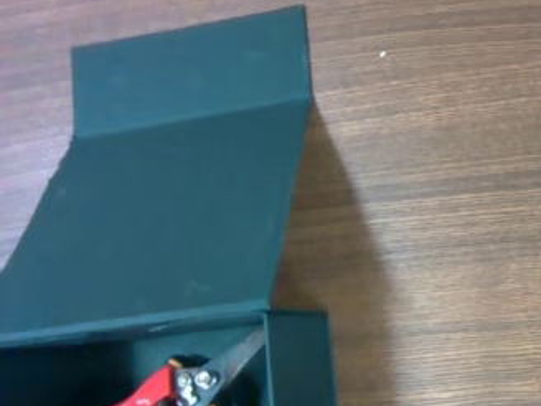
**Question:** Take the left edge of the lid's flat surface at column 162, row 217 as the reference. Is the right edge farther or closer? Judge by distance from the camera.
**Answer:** Closer

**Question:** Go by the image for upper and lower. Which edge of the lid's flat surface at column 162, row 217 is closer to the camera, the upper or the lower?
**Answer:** Lower

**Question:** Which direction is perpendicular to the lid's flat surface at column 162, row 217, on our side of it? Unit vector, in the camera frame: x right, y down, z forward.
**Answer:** (-0.47, -0.61, -0.64)

